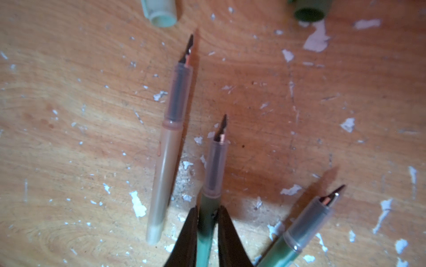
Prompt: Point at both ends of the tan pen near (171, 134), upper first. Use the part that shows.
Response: (189, 33) and (151, 244)

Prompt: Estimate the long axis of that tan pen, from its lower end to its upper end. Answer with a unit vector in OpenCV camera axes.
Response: [0.25, -0.92, -0.29]

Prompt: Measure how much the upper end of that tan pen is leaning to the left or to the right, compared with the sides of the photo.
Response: 10 deg to the right

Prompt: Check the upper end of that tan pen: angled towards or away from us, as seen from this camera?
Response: Towards us

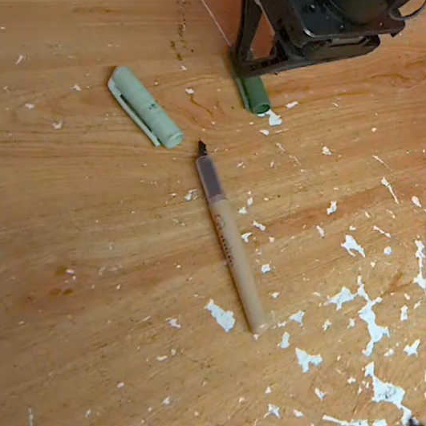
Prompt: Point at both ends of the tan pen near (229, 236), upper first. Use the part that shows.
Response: (197, 142) and (260, 329)

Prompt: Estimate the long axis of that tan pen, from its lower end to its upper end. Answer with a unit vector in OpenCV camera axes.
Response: [-0.30, -0.88, 0.38]

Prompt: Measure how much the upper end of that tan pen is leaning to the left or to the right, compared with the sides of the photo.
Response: 19 deg to the left

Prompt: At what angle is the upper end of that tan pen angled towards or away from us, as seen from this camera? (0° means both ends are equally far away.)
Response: 20 deg away from us

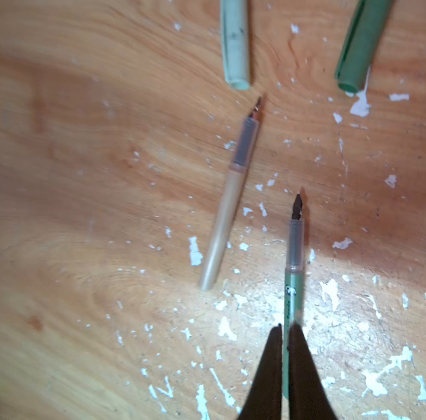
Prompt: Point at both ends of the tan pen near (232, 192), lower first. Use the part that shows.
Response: (204, 289) and (258, 96)

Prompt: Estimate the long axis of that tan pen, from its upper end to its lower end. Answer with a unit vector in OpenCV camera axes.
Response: [-0.25, 0.93, 0.25]

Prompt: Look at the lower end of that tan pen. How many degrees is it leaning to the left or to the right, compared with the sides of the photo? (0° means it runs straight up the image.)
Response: 16 deg to the left

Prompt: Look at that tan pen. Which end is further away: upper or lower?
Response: The lower end

